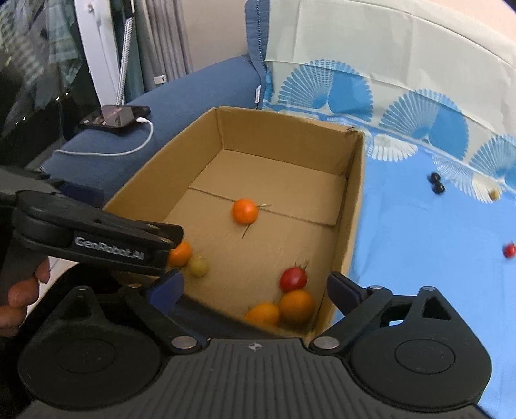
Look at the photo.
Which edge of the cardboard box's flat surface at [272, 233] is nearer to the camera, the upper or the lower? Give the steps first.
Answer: Normal (right, down, forward): (-0.04, -0.67, -0.74)
Result: the lower edge
